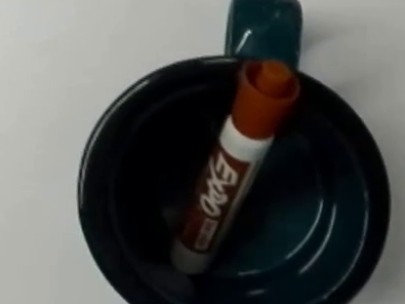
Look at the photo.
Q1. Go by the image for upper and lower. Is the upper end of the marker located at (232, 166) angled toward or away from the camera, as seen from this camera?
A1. toward the camera

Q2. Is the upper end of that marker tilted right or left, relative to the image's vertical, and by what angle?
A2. right by 25 degrees

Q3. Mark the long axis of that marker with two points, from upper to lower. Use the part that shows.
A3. (280, 61) and (183, 273)

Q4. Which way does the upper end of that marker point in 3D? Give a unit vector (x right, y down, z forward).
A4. [0.27, -0.66, -0.70]

